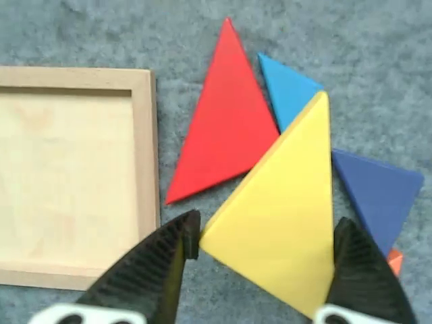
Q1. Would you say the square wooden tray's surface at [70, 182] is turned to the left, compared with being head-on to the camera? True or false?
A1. true

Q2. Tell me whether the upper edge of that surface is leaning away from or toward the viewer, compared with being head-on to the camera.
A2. toward the viewer

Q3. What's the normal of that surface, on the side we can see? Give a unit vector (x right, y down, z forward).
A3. x=-0.12, y=0.24, z=-0.96

